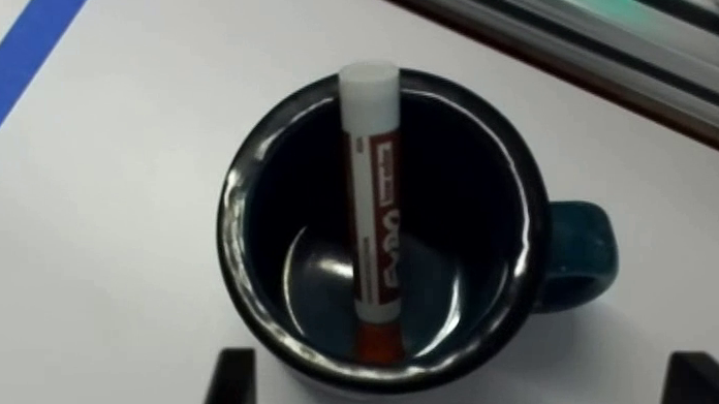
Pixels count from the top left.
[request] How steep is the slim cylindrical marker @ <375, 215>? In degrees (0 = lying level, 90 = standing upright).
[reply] 47°
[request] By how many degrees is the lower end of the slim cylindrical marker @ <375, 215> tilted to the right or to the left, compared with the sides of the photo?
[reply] To the right by 1°
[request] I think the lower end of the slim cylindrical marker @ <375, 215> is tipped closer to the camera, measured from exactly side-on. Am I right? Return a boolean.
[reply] False
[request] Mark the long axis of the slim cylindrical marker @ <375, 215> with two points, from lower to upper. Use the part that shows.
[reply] <378, 363> and <371, 61>
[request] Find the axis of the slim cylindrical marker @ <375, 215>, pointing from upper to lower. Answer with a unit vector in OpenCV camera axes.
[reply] [0.03, 0.88, 0.47]
